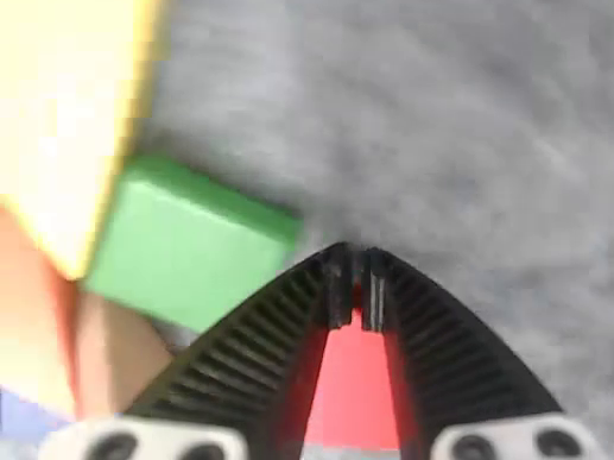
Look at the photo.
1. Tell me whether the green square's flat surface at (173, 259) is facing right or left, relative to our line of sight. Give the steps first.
Normal (right, down, forward): (-0.15, 0.60, -0.79)
Result: Left
